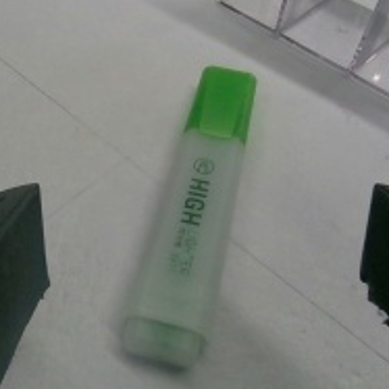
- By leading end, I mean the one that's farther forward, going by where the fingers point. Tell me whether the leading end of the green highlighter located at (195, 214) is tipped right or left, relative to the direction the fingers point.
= right
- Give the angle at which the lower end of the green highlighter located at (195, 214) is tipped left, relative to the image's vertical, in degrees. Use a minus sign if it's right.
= 14
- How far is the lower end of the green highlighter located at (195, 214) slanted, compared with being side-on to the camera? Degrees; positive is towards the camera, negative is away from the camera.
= 38
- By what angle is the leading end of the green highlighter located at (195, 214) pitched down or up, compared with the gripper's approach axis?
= up by 35 degrees
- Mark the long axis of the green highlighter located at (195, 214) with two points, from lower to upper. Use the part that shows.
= (158, 363) and (231, 68)
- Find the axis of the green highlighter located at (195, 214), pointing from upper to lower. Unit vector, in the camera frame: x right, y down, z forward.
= [-0.20, 0.78, -0.59]
